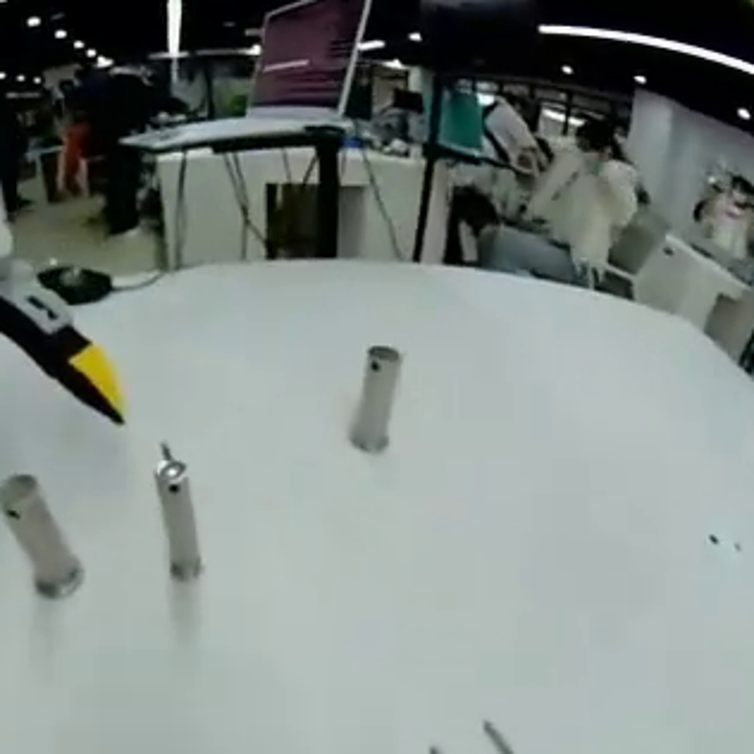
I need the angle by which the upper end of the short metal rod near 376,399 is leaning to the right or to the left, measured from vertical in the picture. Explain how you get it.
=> Ends: upper 387,347; lower 365,451
Result: 12 degrees to the right
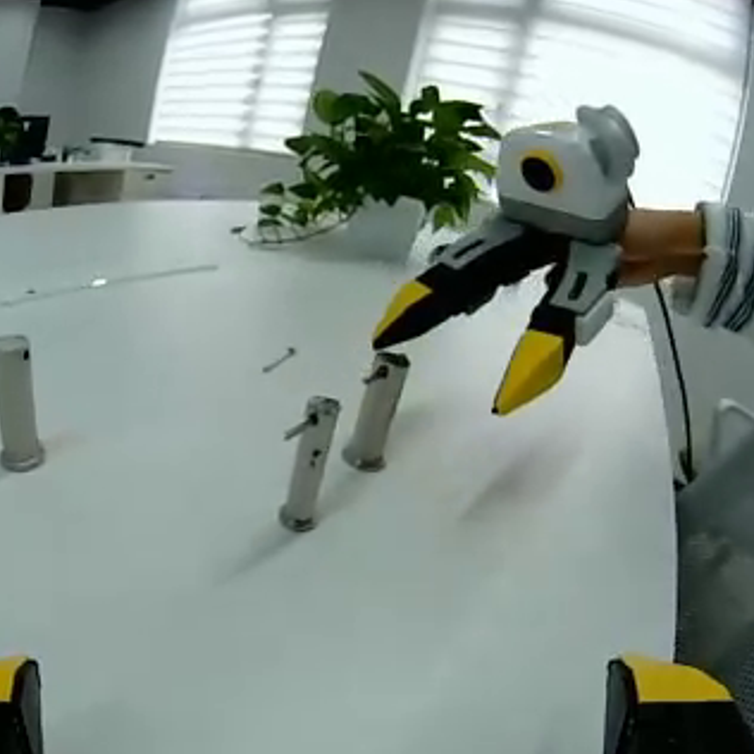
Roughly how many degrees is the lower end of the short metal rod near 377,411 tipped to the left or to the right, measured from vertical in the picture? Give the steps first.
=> Ends: lower 359,469; upper 394,353
Result: 17 degrees to the left
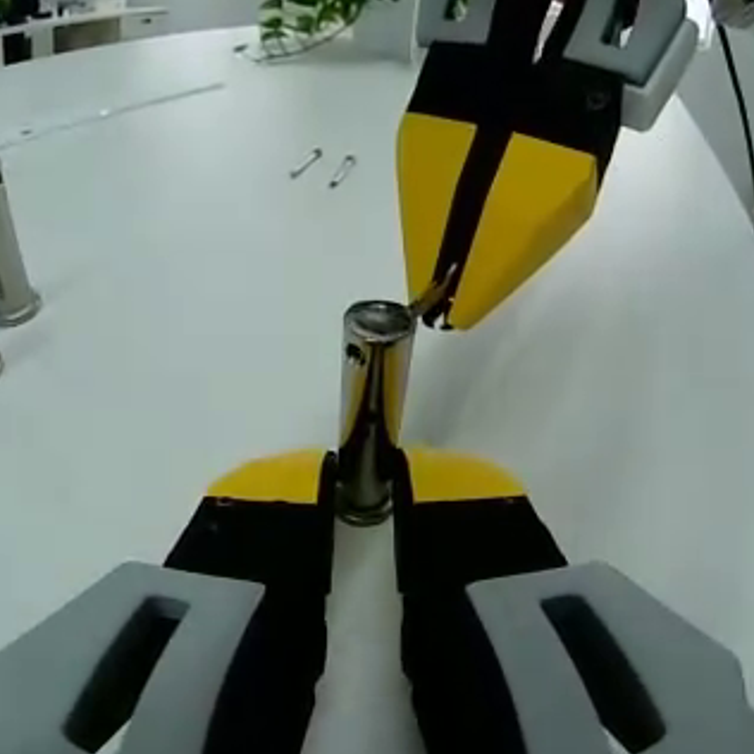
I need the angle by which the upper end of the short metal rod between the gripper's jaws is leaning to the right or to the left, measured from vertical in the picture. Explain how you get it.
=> Ends: upper 383,301; lower 360,524
Result: 6 degrees to the right
